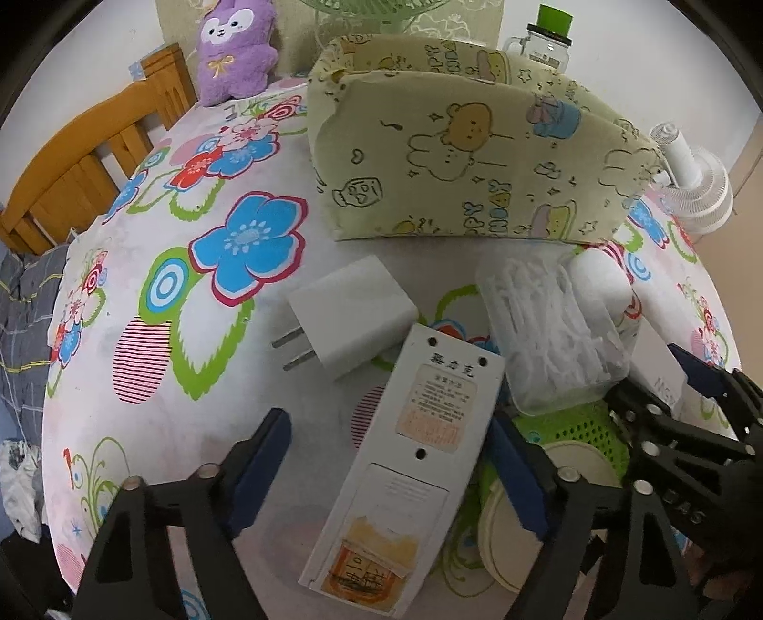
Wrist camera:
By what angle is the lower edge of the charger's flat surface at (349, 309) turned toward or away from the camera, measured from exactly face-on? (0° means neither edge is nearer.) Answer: 28 deg toward the camera
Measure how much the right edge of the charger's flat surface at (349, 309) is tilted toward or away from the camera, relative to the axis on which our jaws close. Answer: 2 deg away from the camera
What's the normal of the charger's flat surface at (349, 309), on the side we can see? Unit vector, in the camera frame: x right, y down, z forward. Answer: [0.04, -0.47, -0.88]
